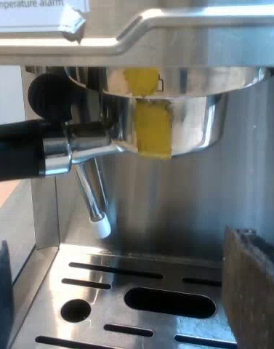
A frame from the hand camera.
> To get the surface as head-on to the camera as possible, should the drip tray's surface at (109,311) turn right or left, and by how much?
Turn it 4 deg right.
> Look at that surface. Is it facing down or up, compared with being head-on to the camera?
Up.
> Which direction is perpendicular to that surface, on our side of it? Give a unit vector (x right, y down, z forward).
(-0.02, -0.88, -0.48)
